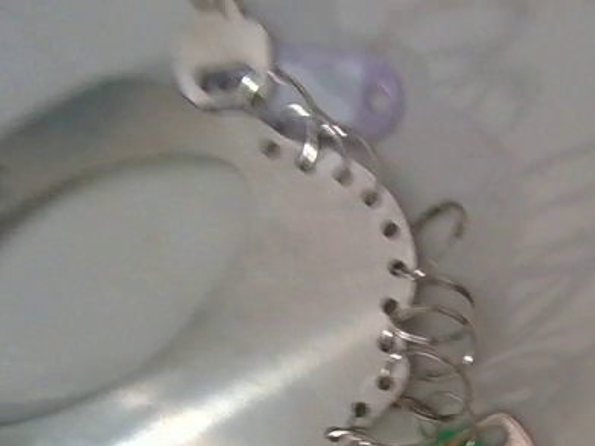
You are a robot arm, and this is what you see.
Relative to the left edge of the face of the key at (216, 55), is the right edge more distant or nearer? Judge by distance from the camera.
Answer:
nearer
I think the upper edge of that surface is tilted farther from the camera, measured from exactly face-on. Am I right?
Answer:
yep
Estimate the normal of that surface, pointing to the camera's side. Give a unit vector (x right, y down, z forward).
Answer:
(-0.32, -0.14, -0.94)
